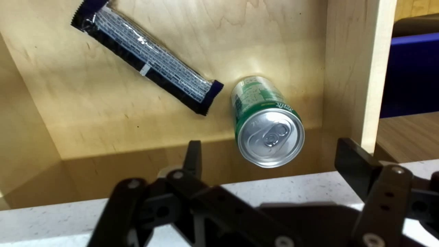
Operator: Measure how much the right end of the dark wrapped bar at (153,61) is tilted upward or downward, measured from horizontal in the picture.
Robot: down by 37 degrees
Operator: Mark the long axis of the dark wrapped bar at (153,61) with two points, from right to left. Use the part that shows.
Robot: (213,105) and (79,5)
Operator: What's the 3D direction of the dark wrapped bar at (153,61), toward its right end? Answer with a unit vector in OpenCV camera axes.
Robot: (0.77, 0.56, 0.30)
